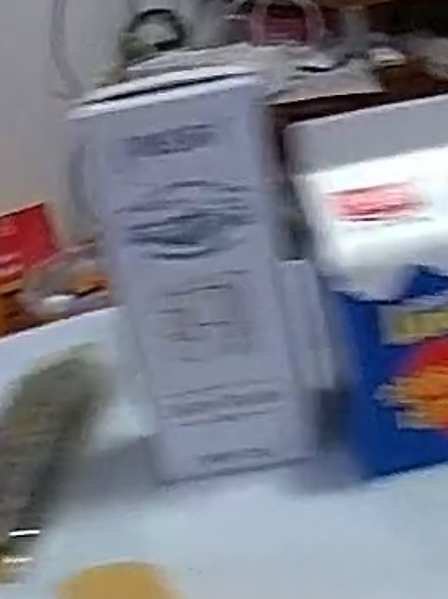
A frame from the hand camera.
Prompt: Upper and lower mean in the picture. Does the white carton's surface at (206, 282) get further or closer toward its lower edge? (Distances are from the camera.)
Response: Further

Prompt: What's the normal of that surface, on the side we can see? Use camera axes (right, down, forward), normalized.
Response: [0.00, 0.38, -0.93]

